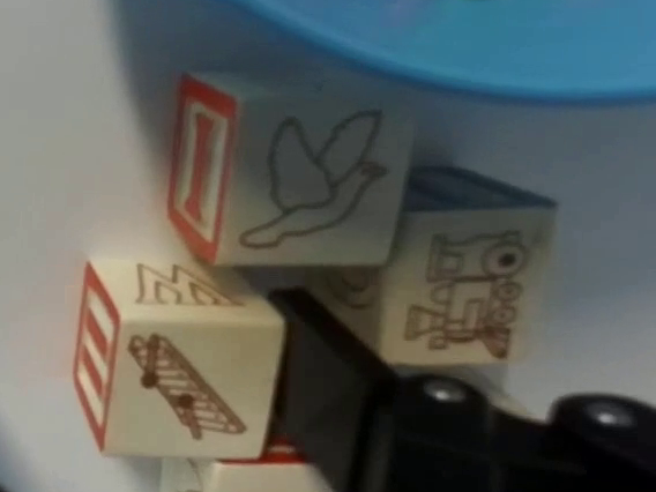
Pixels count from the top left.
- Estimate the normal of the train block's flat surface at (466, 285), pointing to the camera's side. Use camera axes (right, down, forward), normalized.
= [0.43, 0.35, -0.83]
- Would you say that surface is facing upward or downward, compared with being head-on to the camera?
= Downward.
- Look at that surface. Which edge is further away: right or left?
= The right edge.
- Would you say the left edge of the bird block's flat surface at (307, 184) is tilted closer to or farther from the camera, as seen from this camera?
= Closer to the camera.
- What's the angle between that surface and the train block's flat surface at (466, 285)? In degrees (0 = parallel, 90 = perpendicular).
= 1 deg.
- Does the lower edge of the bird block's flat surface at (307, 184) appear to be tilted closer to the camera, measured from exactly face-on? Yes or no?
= No.
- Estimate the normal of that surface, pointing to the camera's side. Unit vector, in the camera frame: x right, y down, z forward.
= [0.43, 0.36, -0.82]
